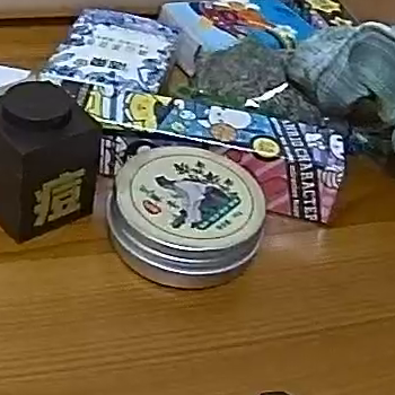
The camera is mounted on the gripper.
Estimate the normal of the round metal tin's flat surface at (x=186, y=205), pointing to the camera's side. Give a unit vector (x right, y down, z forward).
[0.17, -0.74, -0.66]
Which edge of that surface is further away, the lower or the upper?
upper
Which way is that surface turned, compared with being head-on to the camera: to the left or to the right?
right
